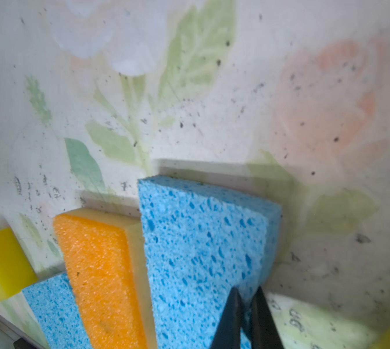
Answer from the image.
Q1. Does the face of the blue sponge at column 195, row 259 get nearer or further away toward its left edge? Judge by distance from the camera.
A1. Further away

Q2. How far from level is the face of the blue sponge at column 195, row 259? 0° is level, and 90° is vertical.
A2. 3°

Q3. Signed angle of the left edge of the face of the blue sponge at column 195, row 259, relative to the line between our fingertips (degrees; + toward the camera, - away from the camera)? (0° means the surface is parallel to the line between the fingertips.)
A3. -27

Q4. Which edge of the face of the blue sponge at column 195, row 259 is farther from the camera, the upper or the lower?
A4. Lower

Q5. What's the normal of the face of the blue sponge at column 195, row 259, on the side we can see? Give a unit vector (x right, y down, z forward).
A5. [-0.64, 0.19, -0.74]

